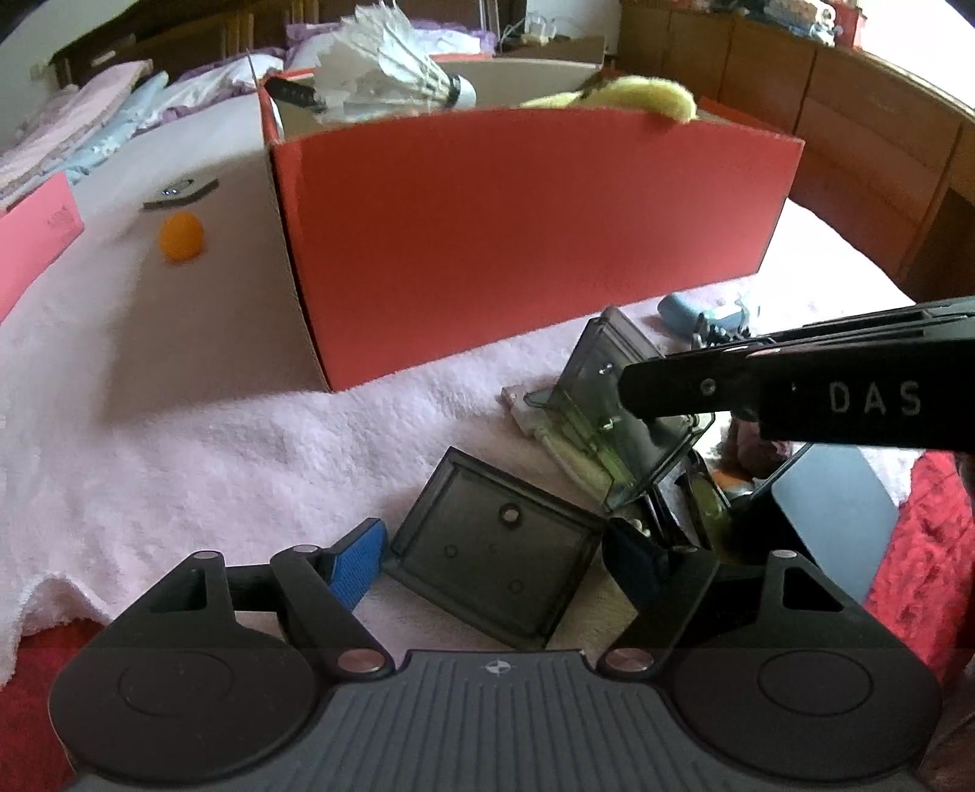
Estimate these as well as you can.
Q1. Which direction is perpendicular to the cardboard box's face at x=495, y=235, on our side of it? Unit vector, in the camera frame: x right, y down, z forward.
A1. (0.45, 0.65, -0.61)

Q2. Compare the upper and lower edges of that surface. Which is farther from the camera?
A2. lower

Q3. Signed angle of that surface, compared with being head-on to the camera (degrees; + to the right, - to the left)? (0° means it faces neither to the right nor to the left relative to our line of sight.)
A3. 30

